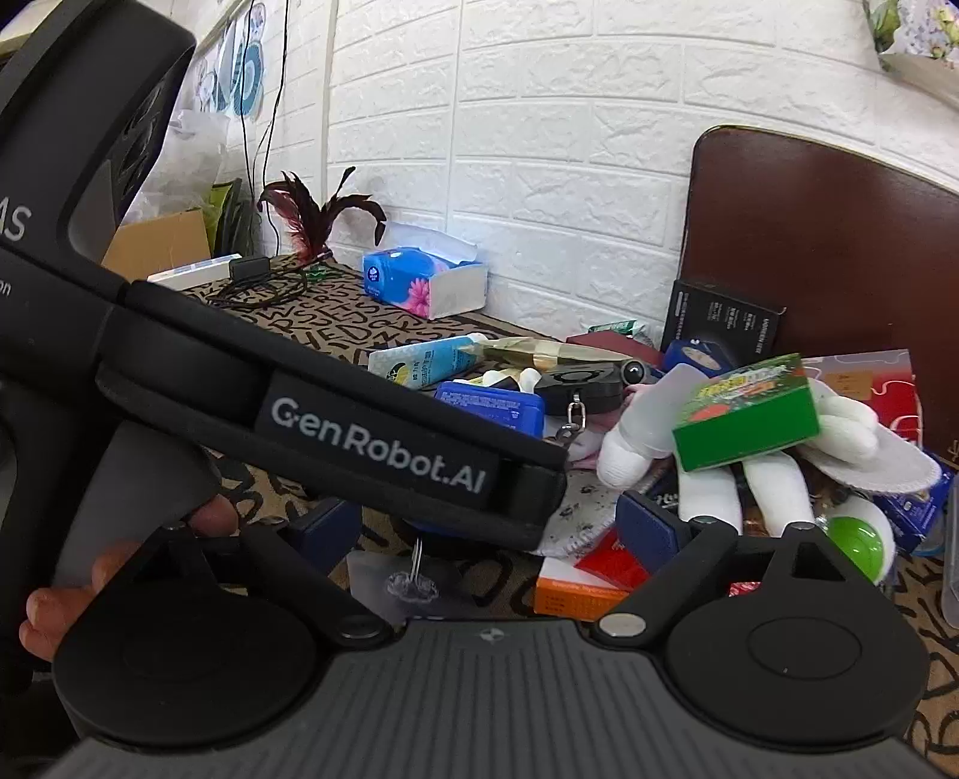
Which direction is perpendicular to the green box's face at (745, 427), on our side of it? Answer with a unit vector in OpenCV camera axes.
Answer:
x=-0.61, y=0.24, z=-0.76
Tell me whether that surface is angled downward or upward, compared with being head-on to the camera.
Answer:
down
